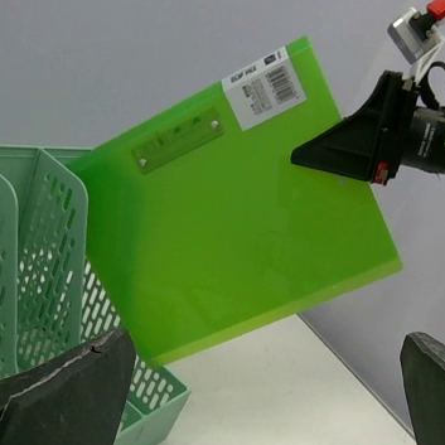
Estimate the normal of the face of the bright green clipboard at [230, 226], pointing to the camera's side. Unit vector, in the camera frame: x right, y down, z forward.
(-0.28, 0.17, -0.94)
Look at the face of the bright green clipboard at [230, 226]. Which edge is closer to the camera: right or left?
right
